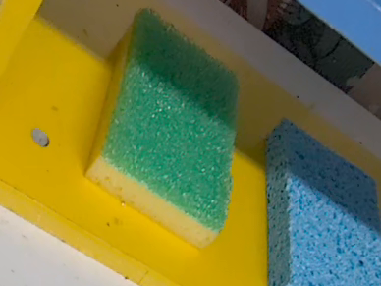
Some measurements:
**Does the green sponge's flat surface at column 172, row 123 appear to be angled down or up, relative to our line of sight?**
Up

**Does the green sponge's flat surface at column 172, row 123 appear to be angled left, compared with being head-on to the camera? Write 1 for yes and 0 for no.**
0

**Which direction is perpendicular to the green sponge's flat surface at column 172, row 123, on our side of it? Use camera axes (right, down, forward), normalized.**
[0.60, -0.62, -0.51]

